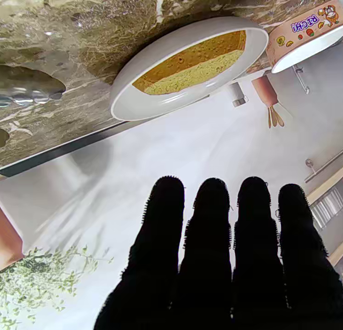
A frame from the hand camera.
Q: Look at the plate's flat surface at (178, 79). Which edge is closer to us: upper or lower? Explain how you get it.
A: Normal (right, down, forward): [0.47, 0.88, 0.00]
Result: Upper
